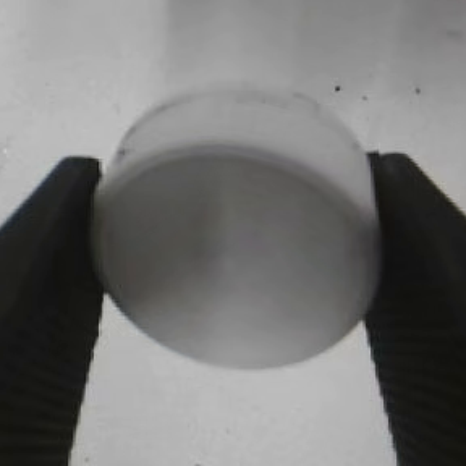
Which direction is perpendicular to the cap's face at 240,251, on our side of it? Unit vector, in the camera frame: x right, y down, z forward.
x=-0.11, y=0.53, z=-0.84
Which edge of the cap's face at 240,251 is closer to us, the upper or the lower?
Upper
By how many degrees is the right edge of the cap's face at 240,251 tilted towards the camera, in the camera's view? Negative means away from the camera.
7
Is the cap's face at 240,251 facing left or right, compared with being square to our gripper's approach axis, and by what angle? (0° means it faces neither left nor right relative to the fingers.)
Left by 7 degrees
